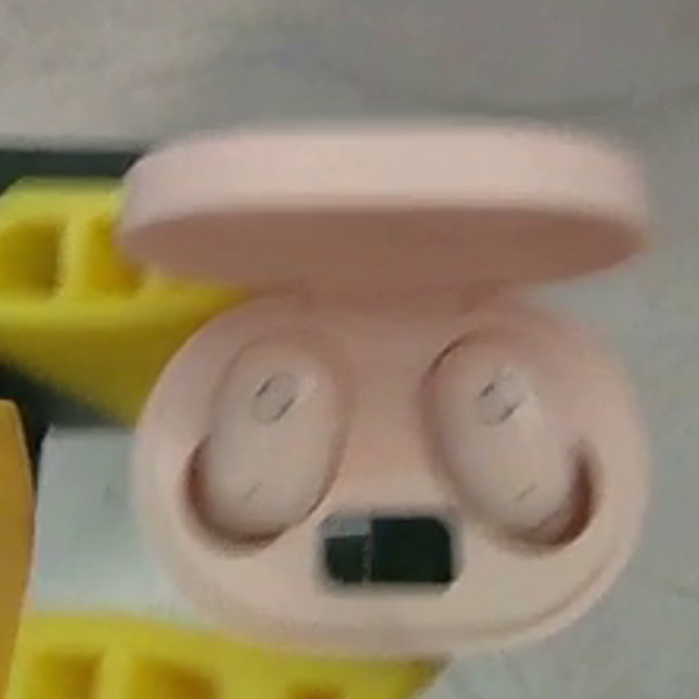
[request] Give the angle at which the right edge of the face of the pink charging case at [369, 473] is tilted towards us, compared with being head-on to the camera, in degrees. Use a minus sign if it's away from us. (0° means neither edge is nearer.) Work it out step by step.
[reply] Normal (right, down, forward): x=-0.06, y=-0.21, z=-0.98
Result: 3
